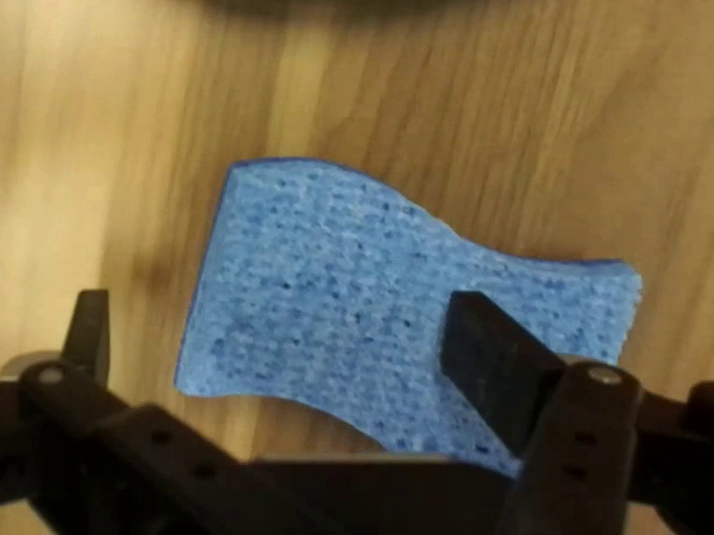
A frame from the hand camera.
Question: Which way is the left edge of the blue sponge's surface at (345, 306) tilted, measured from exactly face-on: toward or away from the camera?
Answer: toward the camera

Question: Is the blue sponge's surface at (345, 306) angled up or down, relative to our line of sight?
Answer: down

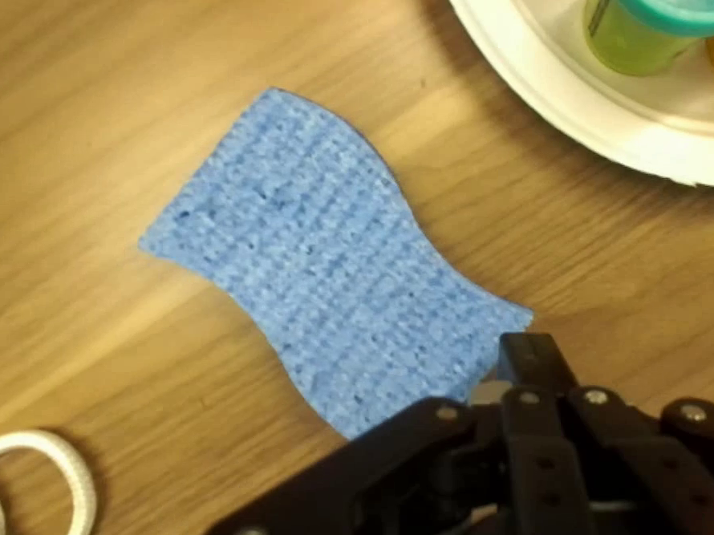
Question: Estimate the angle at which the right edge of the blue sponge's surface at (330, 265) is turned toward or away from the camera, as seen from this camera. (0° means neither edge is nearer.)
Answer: 6° toward the camera

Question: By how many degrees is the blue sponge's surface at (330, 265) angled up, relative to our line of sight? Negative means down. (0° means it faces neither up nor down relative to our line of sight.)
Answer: 1

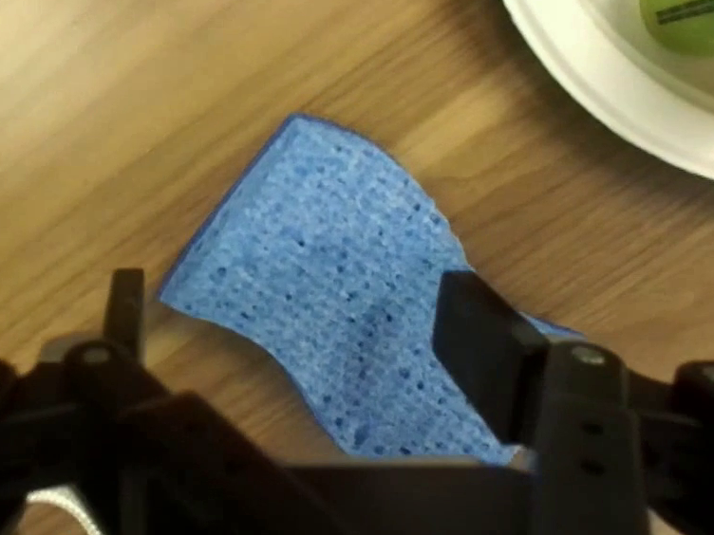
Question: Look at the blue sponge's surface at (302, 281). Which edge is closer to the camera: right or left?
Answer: the left edge

